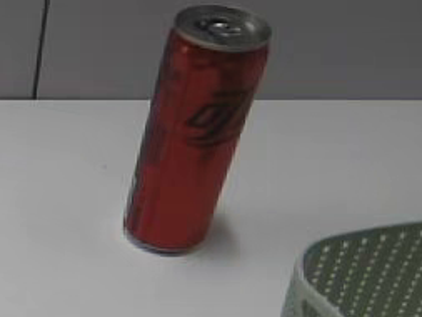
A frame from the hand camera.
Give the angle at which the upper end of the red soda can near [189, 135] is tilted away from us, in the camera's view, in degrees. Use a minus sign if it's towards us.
-25
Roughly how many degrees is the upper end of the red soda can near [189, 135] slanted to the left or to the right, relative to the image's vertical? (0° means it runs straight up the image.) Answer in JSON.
{"direction": "right", "degrees": 14}
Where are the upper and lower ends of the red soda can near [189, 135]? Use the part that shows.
[223, 6] and [159, 253]
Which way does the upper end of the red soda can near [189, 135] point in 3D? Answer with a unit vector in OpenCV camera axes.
x=0.20, y=-0.88, z=-0.43
